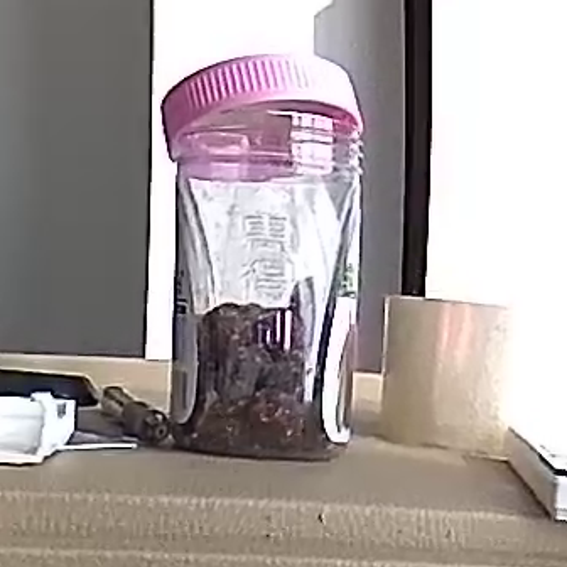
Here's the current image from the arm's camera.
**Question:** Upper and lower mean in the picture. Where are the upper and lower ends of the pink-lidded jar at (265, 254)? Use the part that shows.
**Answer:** (263, 53) and (261, 456)

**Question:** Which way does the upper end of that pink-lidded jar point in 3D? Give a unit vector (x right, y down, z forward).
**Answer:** (0.03, -0.96, 0.27)

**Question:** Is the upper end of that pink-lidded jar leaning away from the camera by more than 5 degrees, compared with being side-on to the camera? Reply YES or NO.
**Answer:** YES

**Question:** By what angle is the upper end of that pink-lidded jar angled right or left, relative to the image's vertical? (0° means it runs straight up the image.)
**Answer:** 0 degrees

